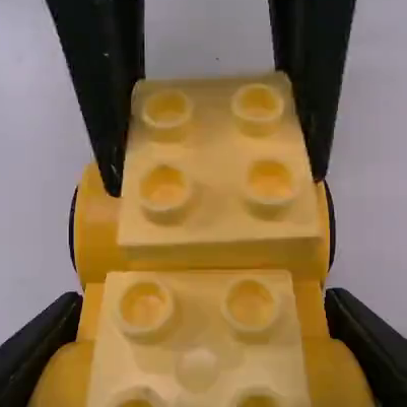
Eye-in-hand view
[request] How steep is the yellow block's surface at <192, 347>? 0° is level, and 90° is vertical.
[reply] 3 degrees
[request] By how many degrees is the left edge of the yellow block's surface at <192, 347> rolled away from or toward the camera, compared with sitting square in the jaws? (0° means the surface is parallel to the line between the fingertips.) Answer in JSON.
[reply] {"direction": "away", "degrees": 5}
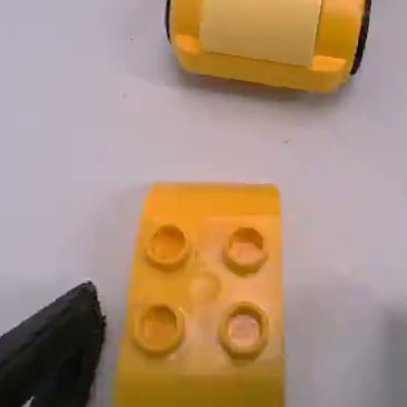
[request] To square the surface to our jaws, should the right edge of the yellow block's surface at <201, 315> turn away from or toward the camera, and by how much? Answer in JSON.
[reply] {"turn": "toward", "degrees": 2}
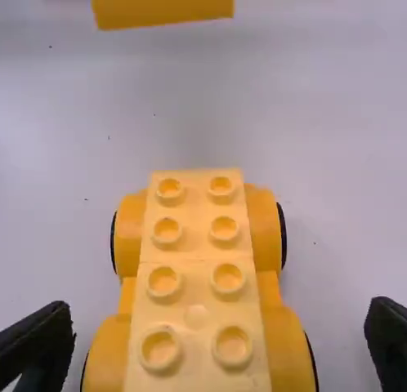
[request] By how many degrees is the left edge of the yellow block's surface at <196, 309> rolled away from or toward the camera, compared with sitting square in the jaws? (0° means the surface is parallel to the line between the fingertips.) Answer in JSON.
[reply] {"direction": "toward", "degrees": 3}
